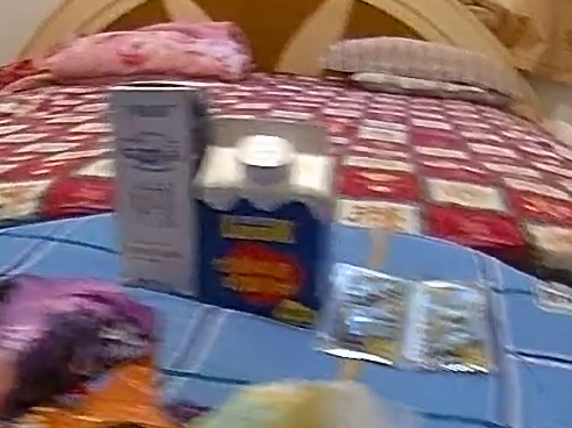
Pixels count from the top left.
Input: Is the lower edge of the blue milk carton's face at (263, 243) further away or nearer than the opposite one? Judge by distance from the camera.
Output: Further away.
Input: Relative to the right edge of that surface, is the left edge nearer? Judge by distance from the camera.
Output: No.
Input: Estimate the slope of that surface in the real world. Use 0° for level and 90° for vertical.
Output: 88 degrees.
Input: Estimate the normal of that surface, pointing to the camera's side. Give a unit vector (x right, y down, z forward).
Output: (-0.13, 0.20, -0.97)
